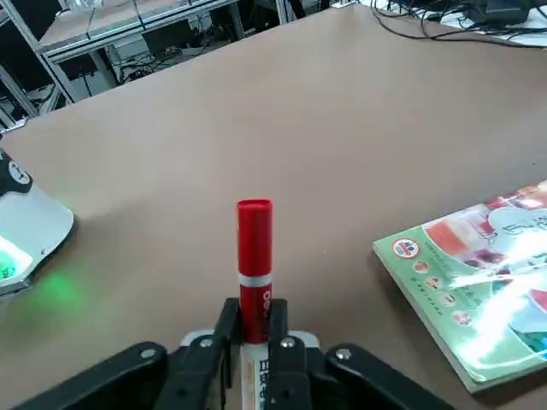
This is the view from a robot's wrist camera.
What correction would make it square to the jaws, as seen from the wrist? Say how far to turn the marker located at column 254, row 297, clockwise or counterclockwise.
0°
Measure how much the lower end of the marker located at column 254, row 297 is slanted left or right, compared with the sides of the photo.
right by 1°
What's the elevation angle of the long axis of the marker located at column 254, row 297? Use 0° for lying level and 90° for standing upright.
58°
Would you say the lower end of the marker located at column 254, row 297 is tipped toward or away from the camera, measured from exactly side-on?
away
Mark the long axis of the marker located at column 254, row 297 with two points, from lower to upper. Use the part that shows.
column 257, row 409 and column 252, row 199
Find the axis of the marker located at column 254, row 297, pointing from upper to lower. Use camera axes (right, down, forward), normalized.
(0.01, 0.97, 0.23)
